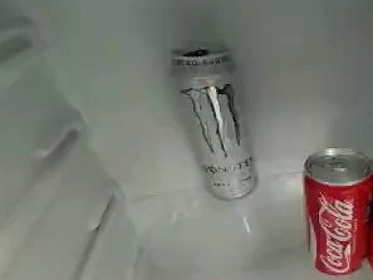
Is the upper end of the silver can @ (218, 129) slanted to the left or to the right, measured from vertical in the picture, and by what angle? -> Left by 15 deg
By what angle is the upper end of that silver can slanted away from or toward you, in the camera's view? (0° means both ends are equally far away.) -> Toward by 25 deg
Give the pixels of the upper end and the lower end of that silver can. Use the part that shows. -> (197, 49) and (236, 198)
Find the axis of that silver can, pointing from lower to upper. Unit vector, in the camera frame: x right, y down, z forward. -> [-0.24, -0.88, -0.41]
